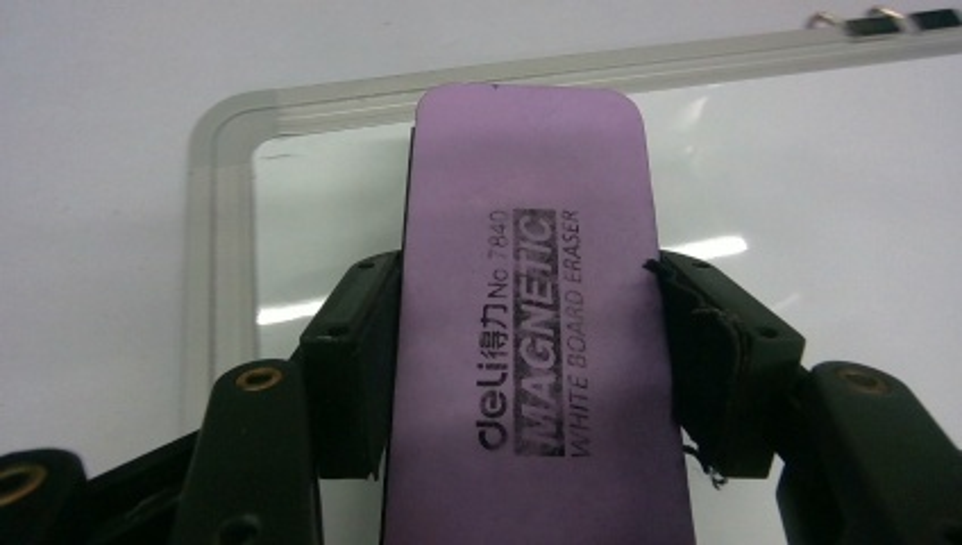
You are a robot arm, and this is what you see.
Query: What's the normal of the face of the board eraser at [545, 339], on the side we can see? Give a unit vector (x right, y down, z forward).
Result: x=0.06, y=-0.34, z=-0.94
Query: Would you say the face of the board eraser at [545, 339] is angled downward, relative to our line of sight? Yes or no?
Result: no
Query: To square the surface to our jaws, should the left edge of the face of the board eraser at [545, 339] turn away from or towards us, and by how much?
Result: turn it 3° away from us
